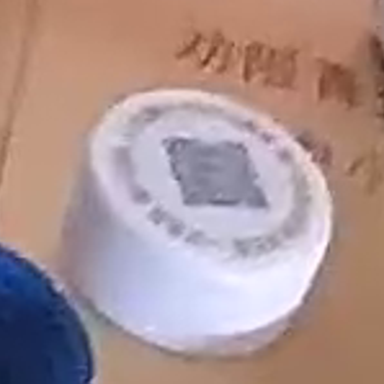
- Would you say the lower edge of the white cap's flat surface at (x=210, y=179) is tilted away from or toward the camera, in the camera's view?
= Toward the camera
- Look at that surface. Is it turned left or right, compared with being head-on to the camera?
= Right
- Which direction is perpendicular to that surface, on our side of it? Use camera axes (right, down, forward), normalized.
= x=0.27, y=-0.69, z=-0.67
